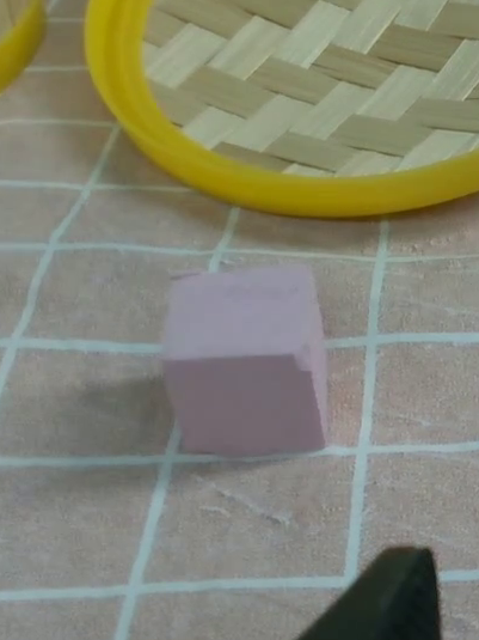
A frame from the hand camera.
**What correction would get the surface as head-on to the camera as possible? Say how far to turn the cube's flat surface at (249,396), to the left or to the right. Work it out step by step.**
Normal (right, down, forward): (-0.11, 0.63, -0.77)
Result: Turn it 8 degrees to the right.

